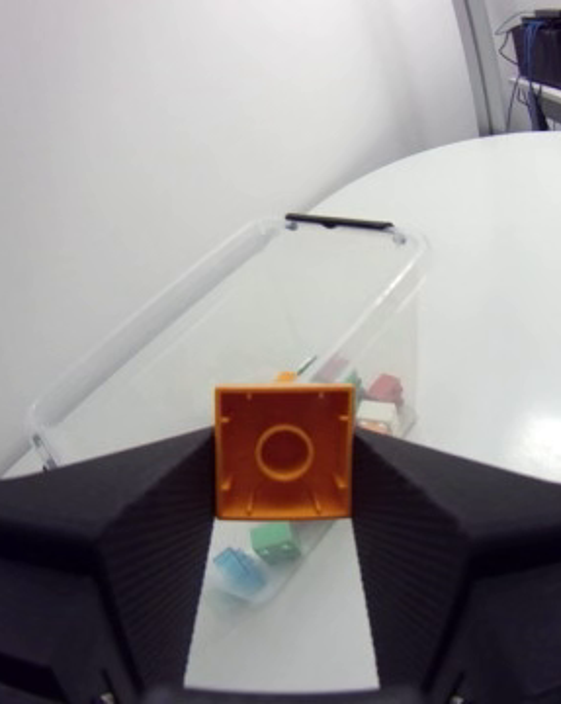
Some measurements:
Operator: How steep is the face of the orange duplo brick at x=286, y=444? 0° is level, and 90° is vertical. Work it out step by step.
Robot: Normal (right, down, forward): [0.03, 0.01, -1.00]
Up: [-0.32, -0.71, -0.62]
Result: 53°.
